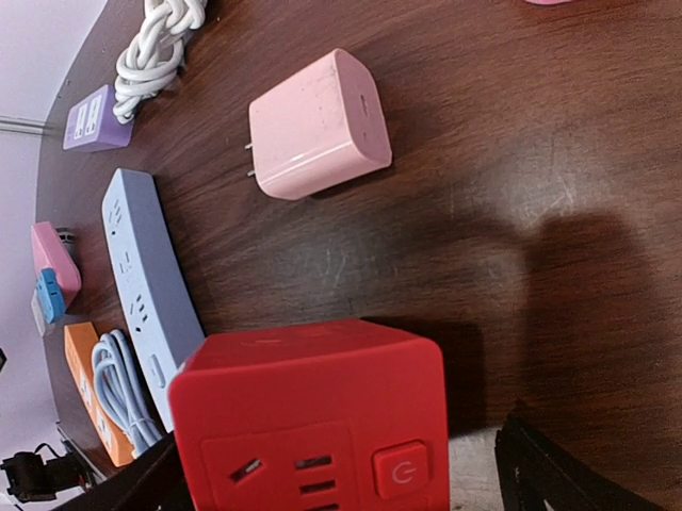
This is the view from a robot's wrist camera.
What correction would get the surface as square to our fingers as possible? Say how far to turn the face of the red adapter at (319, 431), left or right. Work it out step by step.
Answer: Normal (right, down, forward): x=0.21, y=-0.12, z=-0.97
Fingers: x=0.02, y=-0.41, z=0.91
Result: turn it 16° left
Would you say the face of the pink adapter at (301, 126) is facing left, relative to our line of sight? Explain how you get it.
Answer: Normal (right, down, forward): x=-0.57, y=0.03, z=-0.82
Result: yes
